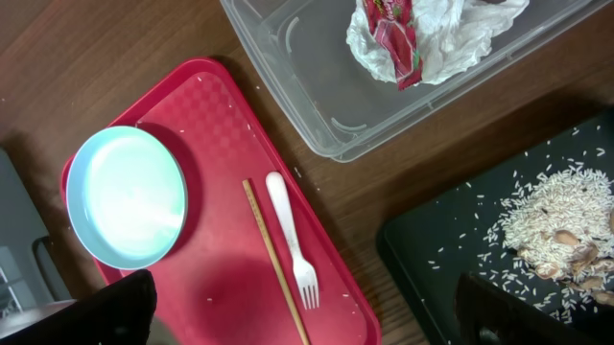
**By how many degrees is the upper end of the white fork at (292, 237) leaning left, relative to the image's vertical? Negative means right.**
18

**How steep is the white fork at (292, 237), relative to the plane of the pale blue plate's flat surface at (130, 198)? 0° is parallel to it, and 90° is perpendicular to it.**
1 degree.

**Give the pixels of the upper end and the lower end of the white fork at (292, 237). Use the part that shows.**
(271, 172) and (315, 307)

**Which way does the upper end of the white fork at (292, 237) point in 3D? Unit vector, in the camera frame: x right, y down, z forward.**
x=-0.31, y=-0.95, z=0.02

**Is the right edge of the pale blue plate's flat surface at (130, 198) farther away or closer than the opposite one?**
Closer.

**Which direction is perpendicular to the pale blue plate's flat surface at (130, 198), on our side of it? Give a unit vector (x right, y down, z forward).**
x=-0.23, y=0.04, z=-0.97

